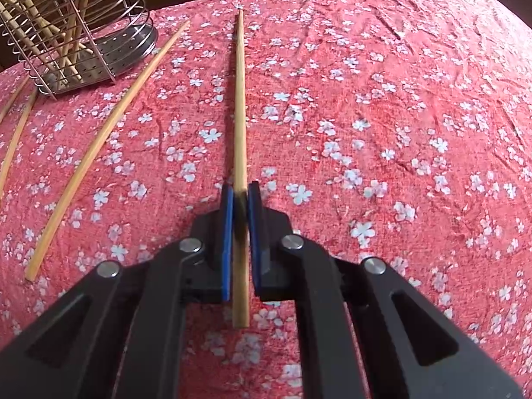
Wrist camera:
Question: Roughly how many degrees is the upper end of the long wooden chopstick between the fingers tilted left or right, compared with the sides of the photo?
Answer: 0 degrees

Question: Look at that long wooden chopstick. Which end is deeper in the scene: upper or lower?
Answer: upper

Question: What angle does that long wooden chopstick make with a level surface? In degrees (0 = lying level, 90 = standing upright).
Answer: 0 degrees

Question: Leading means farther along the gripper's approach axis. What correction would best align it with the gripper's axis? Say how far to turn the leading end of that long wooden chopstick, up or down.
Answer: turn it 35 degrees down

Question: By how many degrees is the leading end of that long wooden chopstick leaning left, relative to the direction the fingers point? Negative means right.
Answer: 0

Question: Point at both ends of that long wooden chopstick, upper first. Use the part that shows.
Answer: (x=239, y=8) and (x=240, y=327)

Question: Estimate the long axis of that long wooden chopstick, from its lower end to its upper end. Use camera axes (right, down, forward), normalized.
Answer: x=-0.05, y=-0.91, z=0.41

